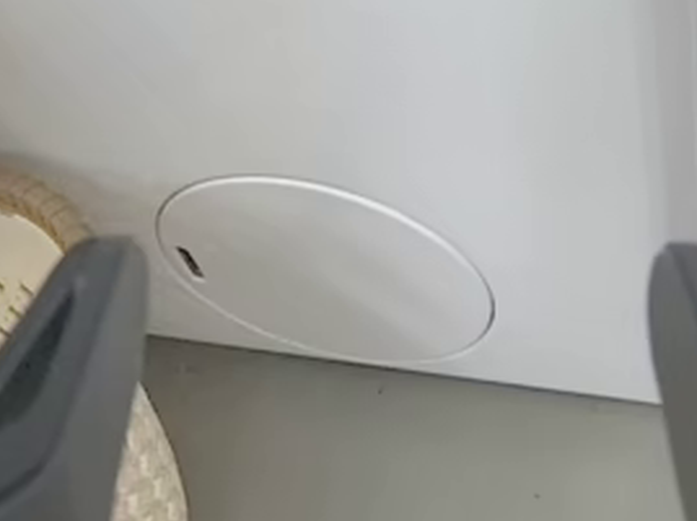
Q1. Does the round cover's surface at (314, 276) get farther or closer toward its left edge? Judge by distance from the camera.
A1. Farther.

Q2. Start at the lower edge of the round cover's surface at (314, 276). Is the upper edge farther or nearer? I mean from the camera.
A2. Nearer.

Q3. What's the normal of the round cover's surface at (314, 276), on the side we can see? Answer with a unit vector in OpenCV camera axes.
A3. (-0.25, 0.85, -0.46)

